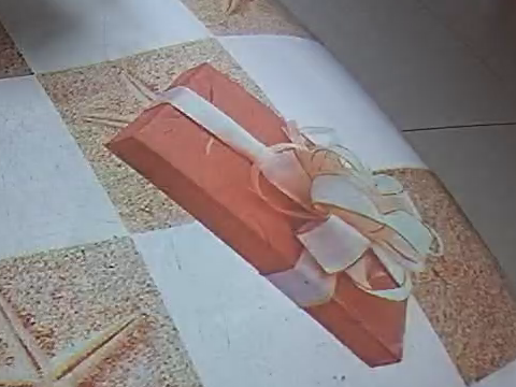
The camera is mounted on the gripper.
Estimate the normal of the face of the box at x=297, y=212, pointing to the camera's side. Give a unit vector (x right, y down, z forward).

(0.29, -0.67, -0.68)

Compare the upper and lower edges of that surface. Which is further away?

upper

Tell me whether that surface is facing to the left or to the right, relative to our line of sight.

right

